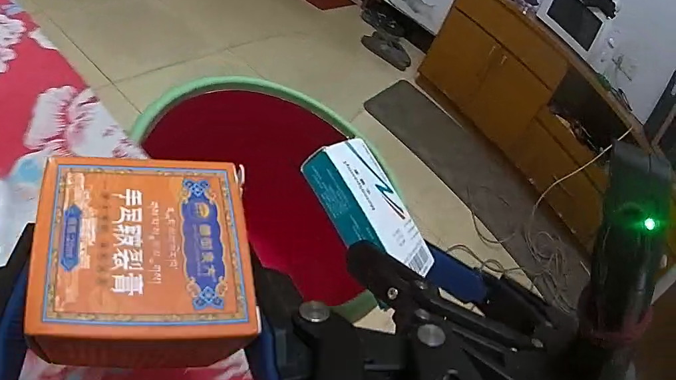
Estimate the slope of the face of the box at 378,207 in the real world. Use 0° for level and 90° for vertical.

17 deg

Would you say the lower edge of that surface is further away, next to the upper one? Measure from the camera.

no

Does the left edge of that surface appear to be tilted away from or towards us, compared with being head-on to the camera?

towards

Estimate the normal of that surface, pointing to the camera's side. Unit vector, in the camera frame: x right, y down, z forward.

(0.71, -0.49, -0.50)

